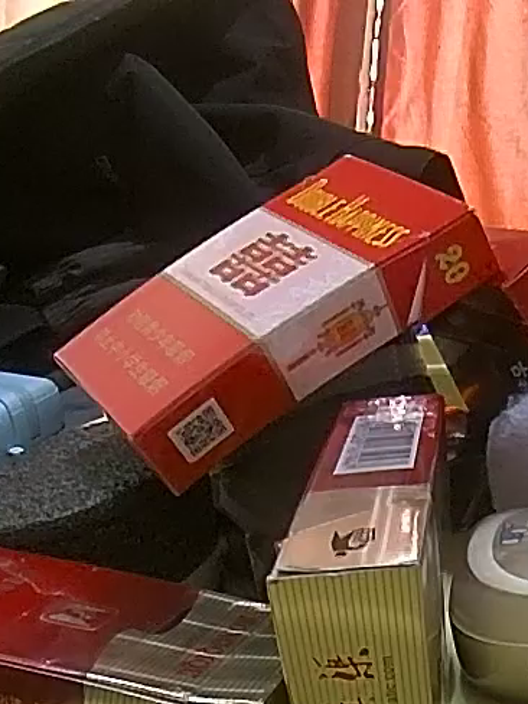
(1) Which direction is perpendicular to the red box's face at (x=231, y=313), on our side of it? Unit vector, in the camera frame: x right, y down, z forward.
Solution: (-0.37, -0.73, -0.58)
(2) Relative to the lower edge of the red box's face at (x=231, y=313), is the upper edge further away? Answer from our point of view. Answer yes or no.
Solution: Yes
